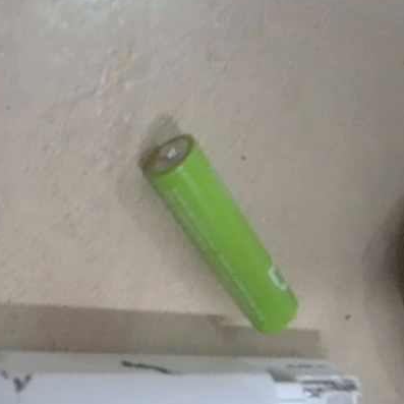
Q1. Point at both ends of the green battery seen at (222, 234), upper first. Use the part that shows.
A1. (161, 143) and (284, 328)

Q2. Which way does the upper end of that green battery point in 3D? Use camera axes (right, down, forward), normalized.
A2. (-0.50, -0.70, -0.51)

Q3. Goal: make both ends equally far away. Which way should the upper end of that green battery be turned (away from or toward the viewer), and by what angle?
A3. turn it 34° away from the viewer

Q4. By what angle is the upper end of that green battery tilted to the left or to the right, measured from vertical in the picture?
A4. 34° left

